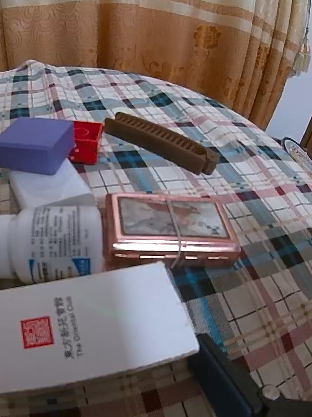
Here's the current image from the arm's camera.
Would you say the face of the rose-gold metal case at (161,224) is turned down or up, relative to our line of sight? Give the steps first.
Normal (right, down, forward): x=0.20, y=-0.72, z=-0.67
Result: up
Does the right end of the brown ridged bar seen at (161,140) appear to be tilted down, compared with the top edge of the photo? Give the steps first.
Ends: right (215,167); left (105,118)
Result: yep
